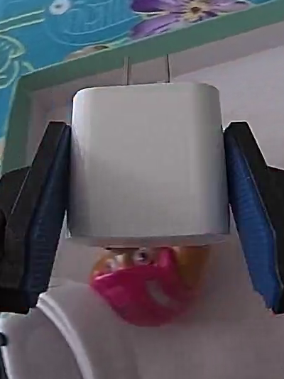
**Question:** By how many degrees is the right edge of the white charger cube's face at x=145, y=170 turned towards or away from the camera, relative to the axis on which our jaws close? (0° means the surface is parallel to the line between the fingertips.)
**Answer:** towards the camera by 8 degrees

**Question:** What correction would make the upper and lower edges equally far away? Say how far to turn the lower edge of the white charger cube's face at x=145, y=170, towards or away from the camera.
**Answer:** turn it away from the camera by 11 degrees

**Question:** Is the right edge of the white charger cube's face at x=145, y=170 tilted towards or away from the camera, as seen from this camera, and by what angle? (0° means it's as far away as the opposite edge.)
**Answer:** towards the camera by 7 degrees

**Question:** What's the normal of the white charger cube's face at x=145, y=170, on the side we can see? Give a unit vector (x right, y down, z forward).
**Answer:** [-0.13, -0.15, -0.98]

